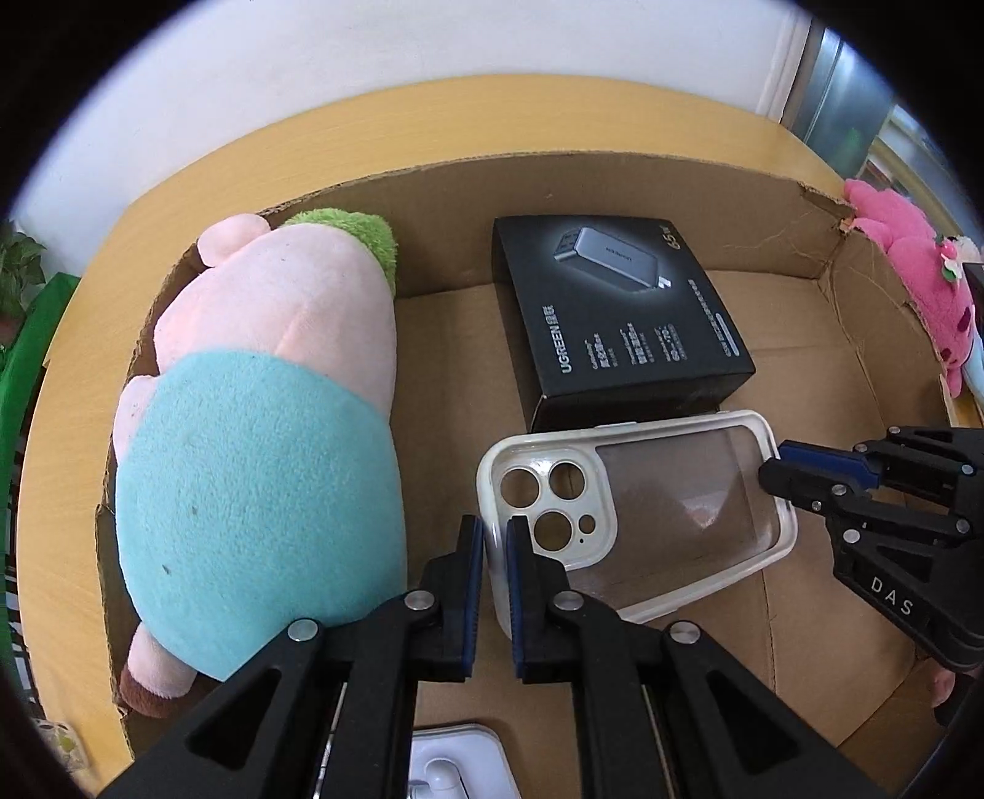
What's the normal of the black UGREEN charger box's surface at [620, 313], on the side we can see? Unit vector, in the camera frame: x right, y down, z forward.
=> [0.02, -0.42, -0.91]
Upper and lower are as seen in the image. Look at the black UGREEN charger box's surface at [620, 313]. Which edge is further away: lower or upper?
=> upper
